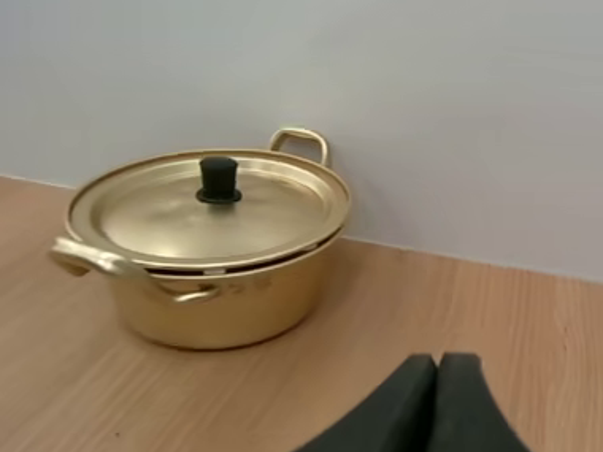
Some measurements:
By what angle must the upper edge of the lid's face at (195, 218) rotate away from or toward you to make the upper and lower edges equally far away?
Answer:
turn it 63 degrees toward me
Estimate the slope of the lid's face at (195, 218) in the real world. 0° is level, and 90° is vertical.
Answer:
1 degree
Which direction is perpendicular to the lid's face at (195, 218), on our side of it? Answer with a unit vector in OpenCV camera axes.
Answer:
x=0.00, y=-0.88, z=-0.47
